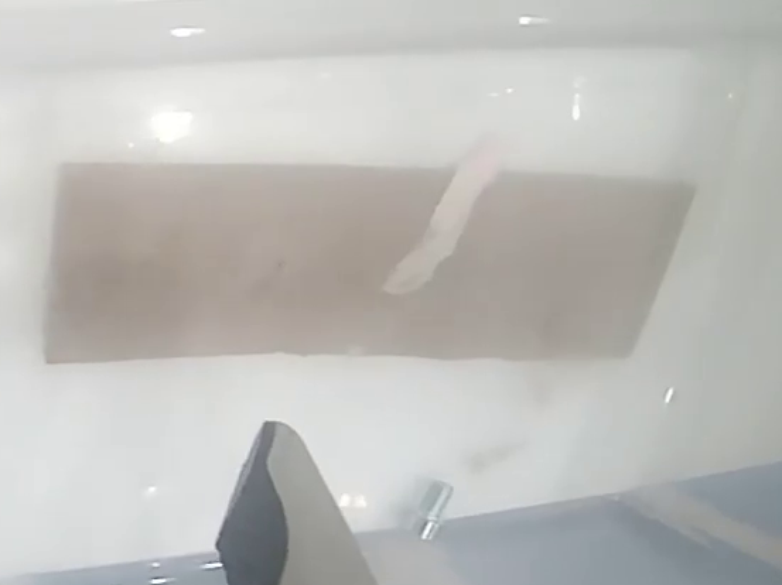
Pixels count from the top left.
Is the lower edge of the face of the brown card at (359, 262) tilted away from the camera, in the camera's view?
yes
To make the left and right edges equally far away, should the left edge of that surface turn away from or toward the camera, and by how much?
turn it away from the camera by 36°
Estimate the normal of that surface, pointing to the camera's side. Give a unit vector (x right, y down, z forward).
[0.60, 0.28, -0.75]
